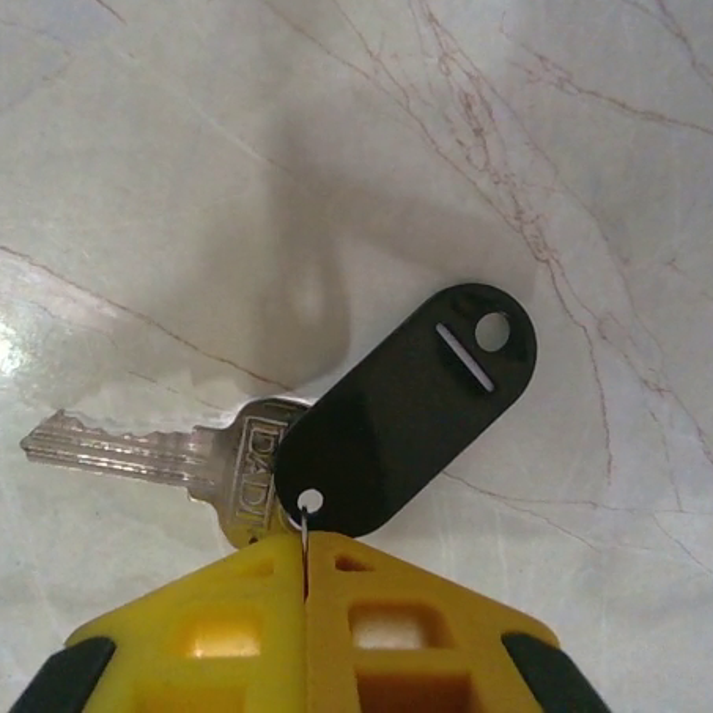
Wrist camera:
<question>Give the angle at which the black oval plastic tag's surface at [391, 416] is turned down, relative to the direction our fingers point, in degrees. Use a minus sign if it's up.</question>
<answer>-10</answer>
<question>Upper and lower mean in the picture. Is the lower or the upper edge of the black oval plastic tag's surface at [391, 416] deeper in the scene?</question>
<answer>the lower edge</answer>
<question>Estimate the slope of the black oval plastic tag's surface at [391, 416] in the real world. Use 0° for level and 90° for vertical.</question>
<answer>4 degrees</answer>
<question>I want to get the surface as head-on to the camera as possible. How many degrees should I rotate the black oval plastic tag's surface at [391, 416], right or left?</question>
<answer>turn it 12 degrees left</answer>
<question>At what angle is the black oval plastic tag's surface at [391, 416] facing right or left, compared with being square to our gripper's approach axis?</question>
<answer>4 degrees right</answer>
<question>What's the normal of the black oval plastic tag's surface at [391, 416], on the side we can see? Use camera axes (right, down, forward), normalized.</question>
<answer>[0.15, 0.30, -0.94]</answer>
